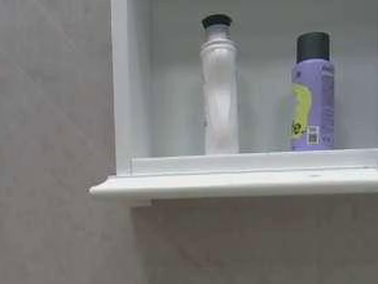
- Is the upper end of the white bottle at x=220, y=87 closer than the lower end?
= No.
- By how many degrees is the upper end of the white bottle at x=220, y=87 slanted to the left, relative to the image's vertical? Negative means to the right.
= 2
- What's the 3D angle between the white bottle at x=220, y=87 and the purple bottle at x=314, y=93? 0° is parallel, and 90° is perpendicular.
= 2°.
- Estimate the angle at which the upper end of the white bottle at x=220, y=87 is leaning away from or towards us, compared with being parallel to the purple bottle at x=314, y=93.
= 0°.
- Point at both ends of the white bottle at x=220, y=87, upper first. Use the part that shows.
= x=217, y=14 and x=223, y=154
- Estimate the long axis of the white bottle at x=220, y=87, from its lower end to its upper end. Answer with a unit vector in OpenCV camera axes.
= [-0.04, -0.97, 0.25]
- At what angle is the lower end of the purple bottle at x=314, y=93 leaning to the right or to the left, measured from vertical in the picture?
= 0°.
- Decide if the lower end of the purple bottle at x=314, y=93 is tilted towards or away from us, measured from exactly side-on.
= Towards.
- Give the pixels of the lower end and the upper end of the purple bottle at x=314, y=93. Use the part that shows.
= x=313, y=150 and x=314, y=32
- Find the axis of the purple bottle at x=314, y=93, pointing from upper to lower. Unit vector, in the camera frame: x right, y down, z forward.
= [0.00, 0.97, -0.25]
